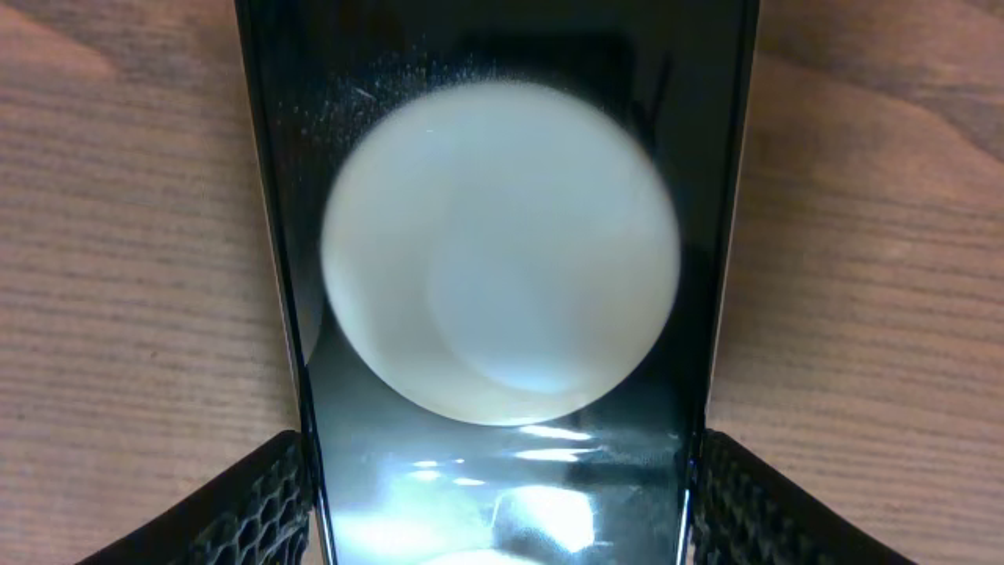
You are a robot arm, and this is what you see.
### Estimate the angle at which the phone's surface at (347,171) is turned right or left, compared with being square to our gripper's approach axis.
1° left

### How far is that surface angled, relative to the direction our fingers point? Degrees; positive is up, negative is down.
7

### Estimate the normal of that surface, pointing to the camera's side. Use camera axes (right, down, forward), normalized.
(-0.03, 0.33, -0.94)

